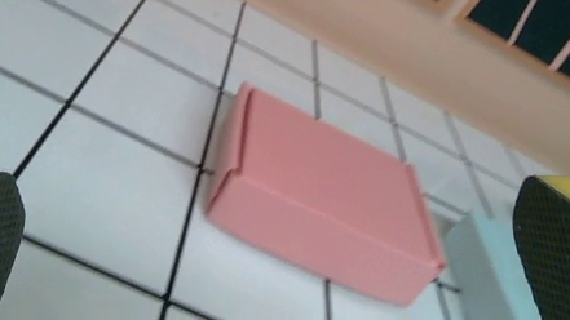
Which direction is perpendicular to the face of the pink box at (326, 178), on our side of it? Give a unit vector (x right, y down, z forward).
[0.50, -0.66, -0.57]
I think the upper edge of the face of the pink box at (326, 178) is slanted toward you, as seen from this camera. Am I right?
No.
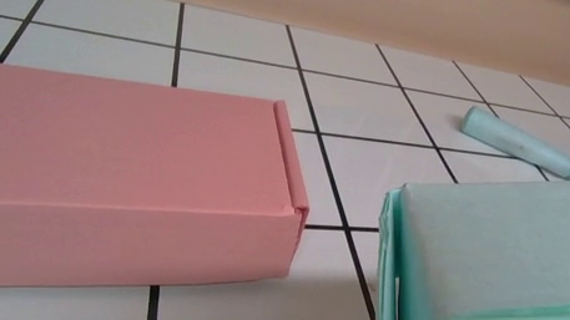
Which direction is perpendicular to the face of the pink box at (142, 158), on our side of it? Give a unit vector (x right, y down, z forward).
[0.19, -0.80, -0.58]
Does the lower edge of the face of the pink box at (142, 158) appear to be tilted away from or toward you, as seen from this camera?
Toward.
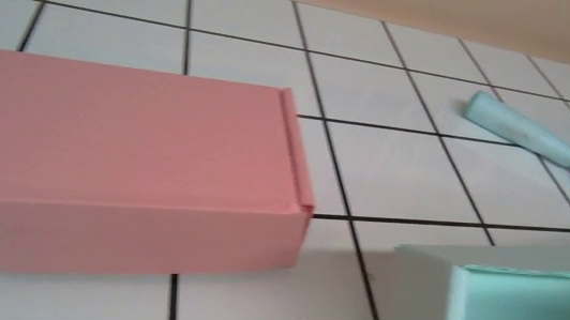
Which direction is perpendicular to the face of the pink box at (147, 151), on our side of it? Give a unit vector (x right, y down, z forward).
[0.18, -0.75, -0.63]
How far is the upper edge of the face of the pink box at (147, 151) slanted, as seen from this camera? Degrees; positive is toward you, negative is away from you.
-50
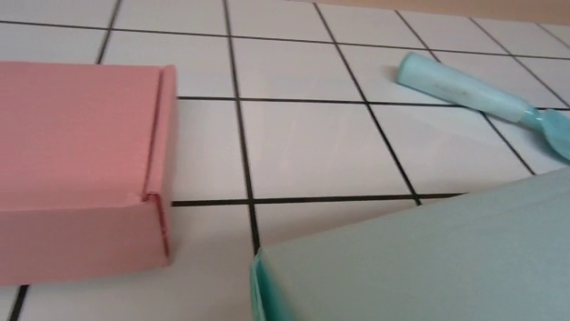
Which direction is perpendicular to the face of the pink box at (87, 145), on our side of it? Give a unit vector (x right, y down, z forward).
[0.12, -0.75, -0.65]
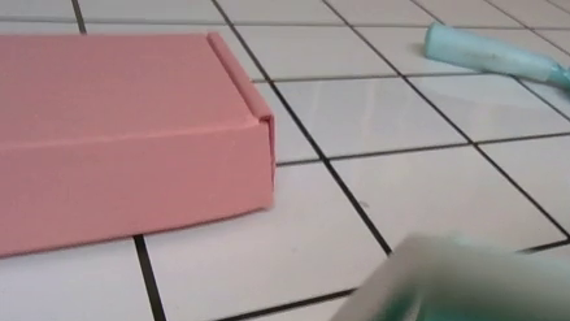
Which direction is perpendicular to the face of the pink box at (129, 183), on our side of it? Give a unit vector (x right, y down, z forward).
[0.31, 0.41, -0.86]
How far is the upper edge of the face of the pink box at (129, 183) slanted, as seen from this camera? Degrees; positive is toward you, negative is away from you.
27
